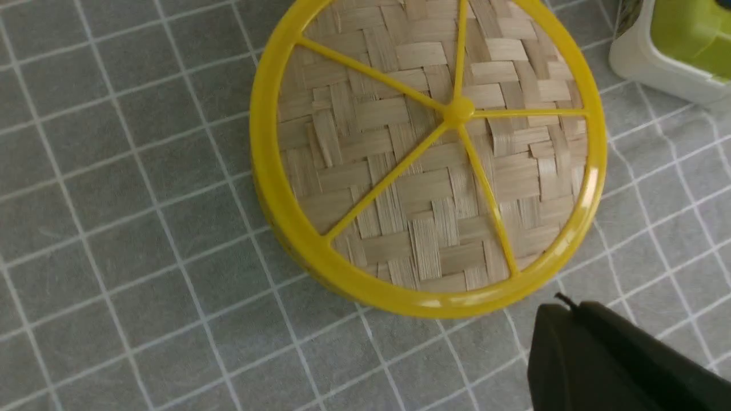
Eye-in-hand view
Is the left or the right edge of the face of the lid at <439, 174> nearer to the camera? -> left
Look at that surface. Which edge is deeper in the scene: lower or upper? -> upper
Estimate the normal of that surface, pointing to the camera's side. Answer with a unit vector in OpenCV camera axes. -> (0.19, -0.13, -0.97)
